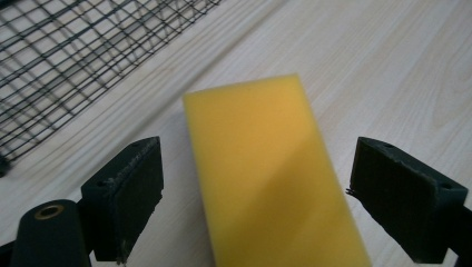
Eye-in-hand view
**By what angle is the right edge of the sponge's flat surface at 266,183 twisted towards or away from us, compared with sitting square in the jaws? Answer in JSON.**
{"direction": "away", "degrees": 3}

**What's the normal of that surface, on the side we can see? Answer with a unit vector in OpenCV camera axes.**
(0.06, -0.33, -0.94)

